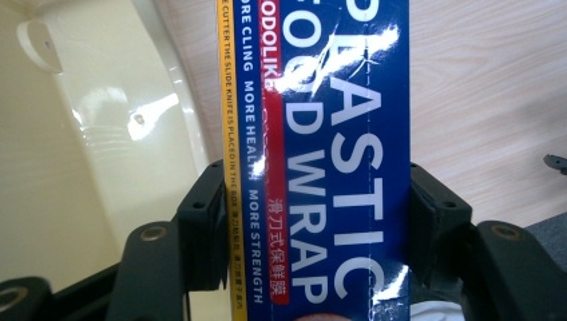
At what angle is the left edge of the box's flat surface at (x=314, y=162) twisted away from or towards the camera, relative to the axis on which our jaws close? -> 2 degrees towards.
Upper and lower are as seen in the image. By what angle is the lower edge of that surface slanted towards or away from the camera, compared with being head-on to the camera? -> 4 degrees away.
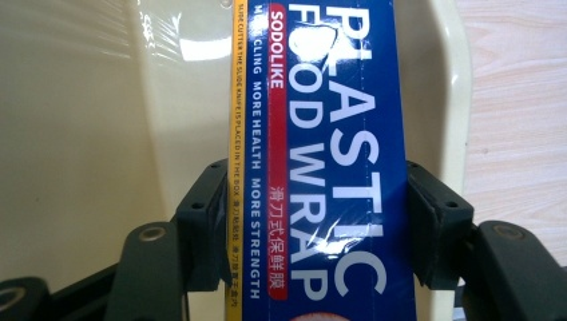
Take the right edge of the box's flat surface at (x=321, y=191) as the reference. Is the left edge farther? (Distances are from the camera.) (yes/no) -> No.
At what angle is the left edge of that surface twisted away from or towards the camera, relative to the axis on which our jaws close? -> 4 degrees towards.
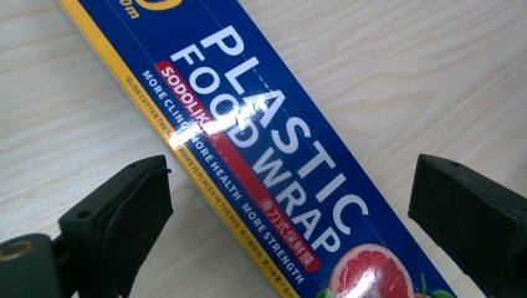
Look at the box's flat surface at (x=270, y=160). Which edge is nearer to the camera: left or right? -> Left.
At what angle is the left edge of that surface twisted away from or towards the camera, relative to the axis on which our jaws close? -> 12 degrees towards.
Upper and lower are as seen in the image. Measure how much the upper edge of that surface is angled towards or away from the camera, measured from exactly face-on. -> 6 degrees away.
